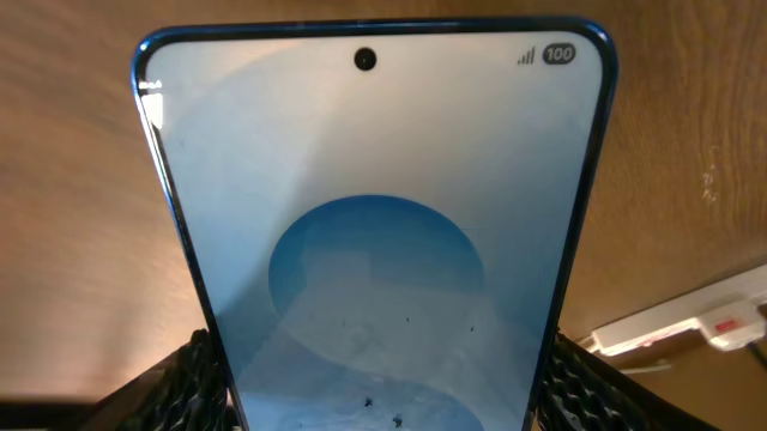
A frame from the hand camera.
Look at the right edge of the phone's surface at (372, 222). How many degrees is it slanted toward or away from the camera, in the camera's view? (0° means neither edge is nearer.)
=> 5° toward the camera
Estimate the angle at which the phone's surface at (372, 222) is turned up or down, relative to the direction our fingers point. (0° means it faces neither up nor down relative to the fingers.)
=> 1° down
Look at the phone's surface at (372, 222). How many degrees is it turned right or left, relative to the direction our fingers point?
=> 2° left
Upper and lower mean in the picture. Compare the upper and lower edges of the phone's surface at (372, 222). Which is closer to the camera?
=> The upper edge
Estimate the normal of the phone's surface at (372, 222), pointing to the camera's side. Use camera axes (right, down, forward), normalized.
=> (-0.04, 0.45, -0.89)
